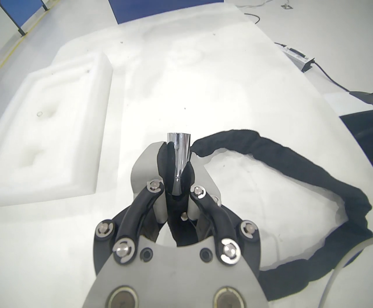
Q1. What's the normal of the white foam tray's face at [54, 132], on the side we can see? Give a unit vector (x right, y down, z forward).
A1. [-0.15, -0.44, -0.88]

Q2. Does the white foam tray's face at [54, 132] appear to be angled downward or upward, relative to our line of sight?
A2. up

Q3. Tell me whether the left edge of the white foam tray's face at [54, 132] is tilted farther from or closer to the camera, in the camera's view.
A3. farther

